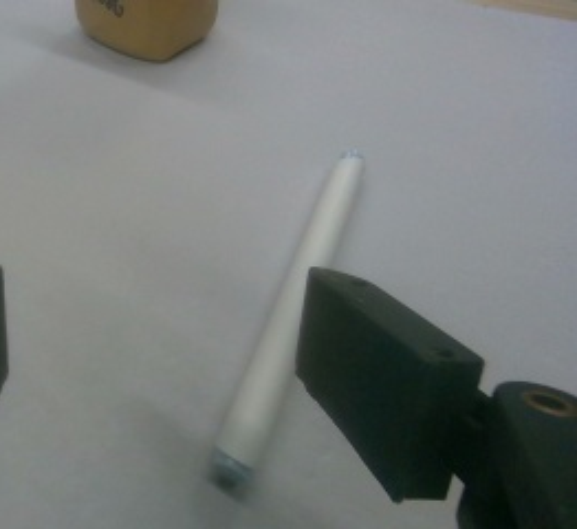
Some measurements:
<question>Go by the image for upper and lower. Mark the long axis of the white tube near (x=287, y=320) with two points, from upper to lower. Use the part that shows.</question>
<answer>(x=351, y=150) and (x=224, y=487)</answer>
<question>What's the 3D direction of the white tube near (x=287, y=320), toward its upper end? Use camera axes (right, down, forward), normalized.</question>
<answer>(0.26, -0.68, 0.68)</answer>
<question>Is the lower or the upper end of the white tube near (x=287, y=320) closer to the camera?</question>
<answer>lower</answer>
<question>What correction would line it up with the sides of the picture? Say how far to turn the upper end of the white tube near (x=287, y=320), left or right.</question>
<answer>turn it left by 21 degrees</answer>
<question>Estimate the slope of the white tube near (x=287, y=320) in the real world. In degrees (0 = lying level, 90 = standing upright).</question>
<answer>0 degrees</answer>
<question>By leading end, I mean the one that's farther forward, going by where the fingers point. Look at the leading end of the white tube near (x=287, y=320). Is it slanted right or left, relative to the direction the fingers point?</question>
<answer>right</answer>
